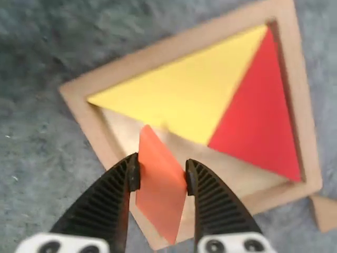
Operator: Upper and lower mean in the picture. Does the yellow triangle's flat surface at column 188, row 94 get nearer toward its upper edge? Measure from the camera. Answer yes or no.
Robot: Yes
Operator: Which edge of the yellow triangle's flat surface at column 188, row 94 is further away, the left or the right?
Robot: The right edge
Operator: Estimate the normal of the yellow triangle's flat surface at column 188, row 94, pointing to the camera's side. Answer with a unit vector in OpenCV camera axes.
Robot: x=0.12, y=0.37, z=-0.92
